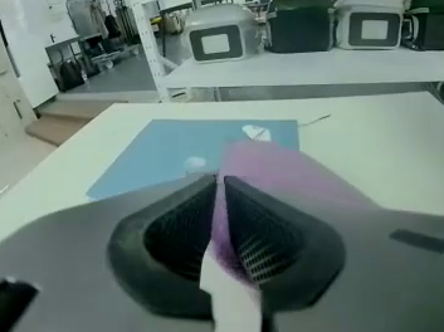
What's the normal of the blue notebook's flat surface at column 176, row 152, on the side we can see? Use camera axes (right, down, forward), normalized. x=-0.18, y=-0.65, z=-0.74
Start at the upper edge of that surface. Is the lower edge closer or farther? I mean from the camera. Closer.
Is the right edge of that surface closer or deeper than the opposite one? Closer.
